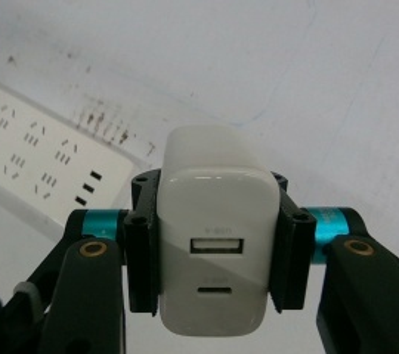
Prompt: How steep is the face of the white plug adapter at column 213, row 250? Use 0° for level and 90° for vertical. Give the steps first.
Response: Normal (right, down, forward): (0.07, 0.35, -0.93)
Up: (-0.07, -0.20, -0.98)
Result: 33 deg

